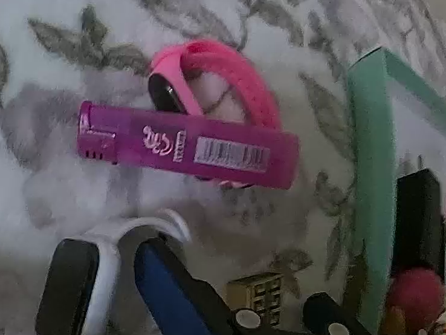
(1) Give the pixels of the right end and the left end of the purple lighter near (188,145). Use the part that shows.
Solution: (296,165) and (77,126)
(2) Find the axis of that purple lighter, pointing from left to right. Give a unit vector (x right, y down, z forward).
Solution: (0.97, 0.17, 0.19)
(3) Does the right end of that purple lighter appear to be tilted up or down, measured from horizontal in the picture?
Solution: Down
